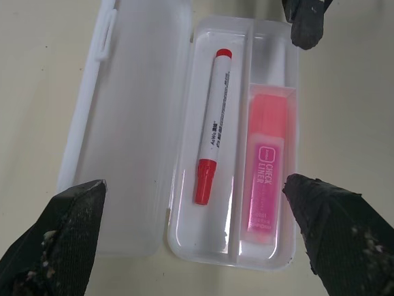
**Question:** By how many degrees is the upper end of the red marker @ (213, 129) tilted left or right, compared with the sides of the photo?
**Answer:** 8° right.

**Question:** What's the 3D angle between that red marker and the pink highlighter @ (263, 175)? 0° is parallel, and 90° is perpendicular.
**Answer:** 1°.

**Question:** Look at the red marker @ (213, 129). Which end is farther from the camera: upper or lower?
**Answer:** The upper end.

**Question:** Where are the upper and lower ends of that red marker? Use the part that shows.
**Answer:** (224, 48) and (202, 204)

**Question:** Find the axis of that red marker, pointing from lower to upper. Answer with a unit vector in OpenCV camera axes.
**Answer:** (0.14, -0.94, 0.31)

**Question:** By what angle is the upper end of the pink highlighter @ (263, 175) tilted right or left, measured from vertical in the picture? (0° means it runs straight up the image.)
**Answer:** 4° right.

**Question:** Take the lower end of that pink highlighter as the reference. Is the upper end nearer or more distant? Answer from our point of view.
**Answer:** More distant.

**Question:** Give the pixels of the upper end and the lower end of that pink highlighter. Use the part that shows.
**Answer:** (268, 94) and (256, 256)

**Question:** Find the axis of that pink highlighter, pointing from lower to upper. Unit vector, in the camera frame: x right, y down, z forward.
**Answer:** (0.12, -0.95, 0.30)

